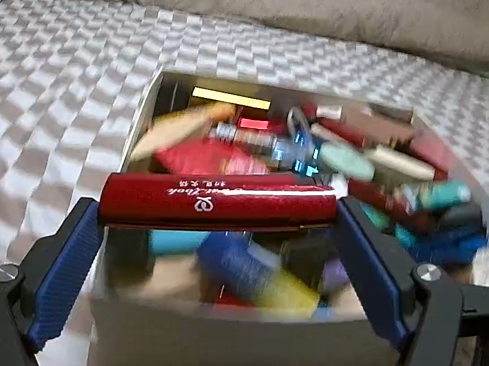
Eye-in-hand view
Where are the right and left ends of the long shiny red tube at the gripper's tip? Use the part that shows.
(x=335, y=201) and (x=98, y=202)
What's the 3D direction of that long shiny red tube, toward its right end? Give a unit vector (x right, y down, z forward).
[1.00, -0.01, 0.04]
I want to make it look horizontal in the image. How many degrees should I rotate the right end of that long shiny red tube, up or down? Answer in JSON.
{"turn": "none", "degrees": 0}
